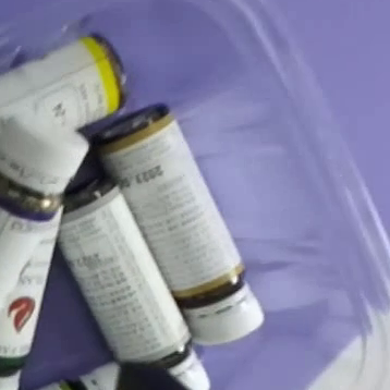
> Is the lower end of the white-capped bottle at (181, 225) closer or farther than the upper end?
Farther.
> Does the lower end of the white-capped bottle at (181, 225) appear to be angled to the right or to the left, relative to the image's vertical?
Right.
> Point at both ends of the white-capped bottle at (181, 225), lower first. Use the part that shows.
(238, 339) and (127, 116)
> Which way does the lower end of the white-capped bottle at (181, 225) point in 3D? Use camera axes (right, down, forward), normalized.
(0.40, 0.88, 0.24)
